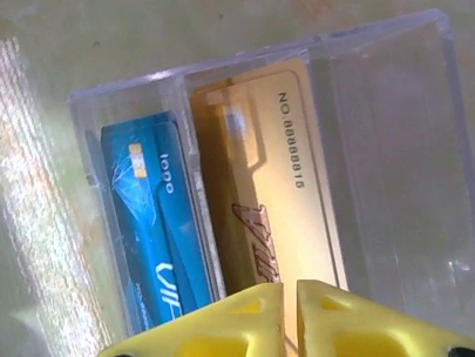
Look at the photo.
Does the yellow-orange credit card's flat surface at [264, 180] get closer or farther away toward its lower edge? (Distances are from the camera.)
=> farther away
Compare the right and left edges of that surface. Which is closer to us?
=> the right edge
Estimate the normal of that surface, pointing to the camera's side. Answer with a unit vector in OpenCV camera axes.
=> x=-0.74, y=0.24, z=-0.63
